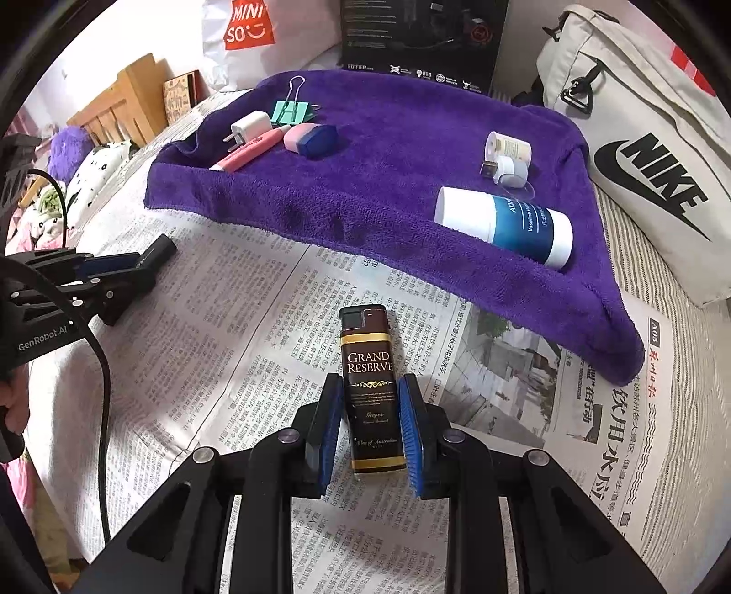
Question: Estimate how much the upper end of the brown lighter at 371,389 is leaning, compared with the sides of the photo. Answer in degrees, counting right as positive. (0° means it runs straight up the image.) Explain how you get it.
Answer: Ends: upper 363,304; lower 379,473
Result: -5

